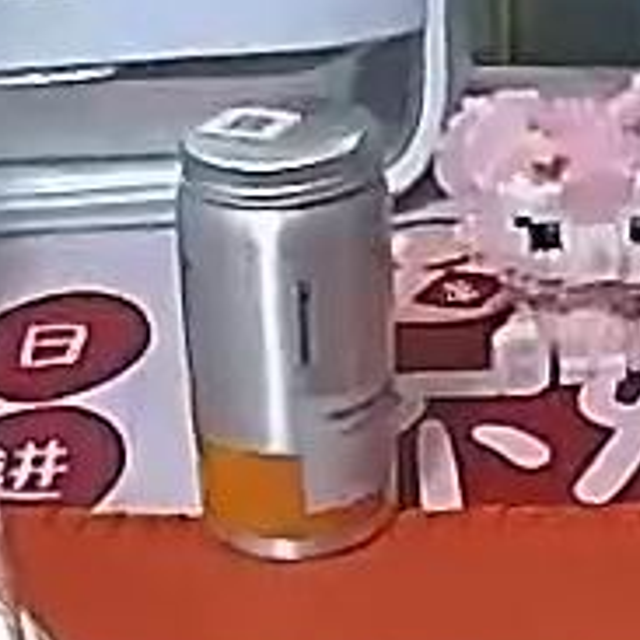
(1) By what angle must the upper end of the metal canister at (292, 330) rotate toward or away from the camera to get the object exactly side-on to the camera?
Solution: turn it 25 deg away from the camera
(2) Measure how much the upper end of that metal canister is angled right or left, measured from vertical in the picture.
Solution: 4 deg left
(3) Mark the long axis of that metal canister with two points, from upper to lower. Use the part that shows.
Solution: (277, 104) and (309, 557)
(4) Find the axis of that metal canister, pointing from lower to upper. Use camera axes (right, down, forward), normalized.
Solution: (-0.06, -0.91, -0.41)
